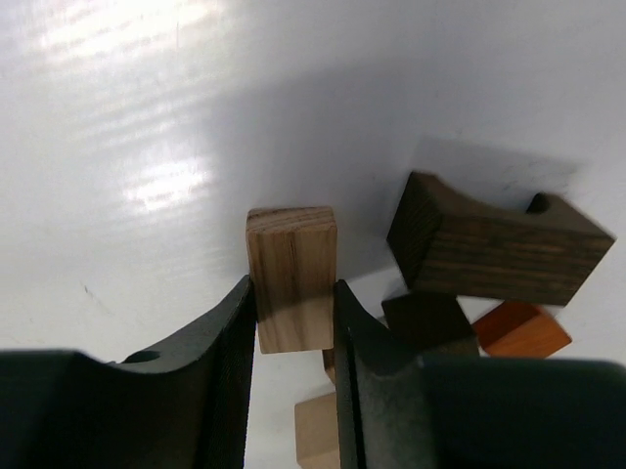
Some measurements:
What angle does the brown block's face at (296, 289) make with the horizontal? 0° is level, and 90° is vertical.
2°
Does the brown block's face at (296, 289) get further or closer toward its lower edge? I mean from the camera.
further
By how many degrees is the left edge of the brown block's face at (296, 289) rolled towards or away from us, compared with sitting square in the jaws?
6° towards
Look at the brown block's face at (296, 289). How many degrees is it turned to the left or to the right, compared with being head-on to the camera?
4° right
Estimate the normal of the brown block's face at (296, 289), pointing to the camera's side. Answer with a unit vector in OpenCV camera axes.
(0.09, 0.52, -0.85)
